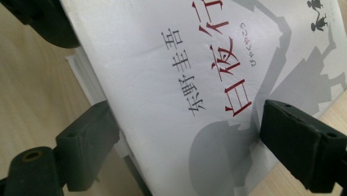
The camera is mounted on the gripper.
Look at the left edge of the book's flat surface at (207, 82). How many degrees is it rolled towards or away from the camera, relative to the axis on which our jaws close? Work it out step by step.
Normal (right, down, forward): x=0.42, y=-0.03, z=-0.90
Line between the fingertips: x=1.00, y=0.01, z=0.01
Result: 25° towards the camera

